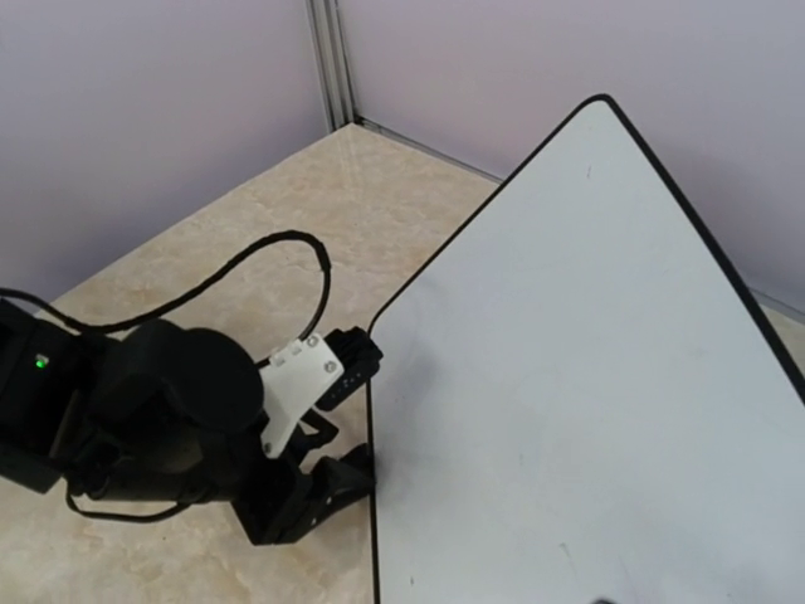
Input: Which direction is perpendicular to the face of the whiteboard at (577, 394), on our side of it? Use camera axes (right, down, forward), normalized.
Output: (-0.79, -0.42, -0.44)
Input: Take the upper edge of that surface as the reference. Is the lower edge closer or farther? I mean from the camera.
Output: closer
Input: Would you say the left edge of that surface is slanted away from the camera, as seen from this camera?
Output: yes
